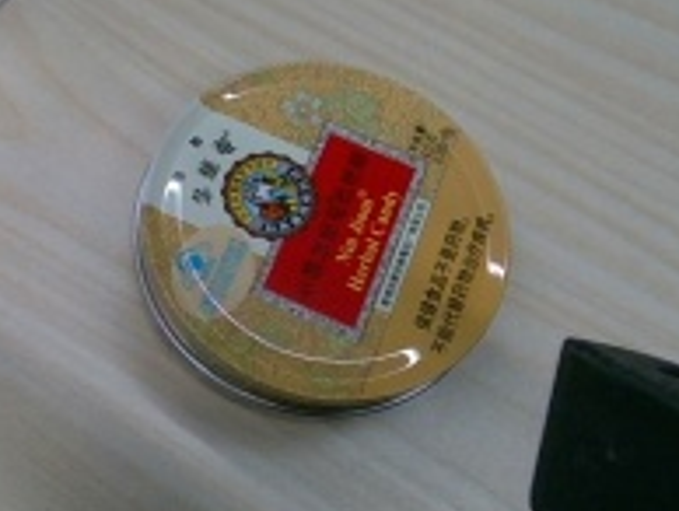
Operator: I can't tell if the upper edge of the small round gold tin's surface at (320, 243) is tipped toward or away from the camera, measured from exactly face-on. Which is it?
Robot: Away.
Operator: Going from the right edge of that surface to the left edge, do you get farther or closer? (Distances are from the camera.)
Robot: Closer.
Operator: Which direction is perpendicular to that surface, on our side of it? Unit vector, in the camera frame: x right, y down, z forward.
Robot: x=0.31, y=-0.36, z=-0.88
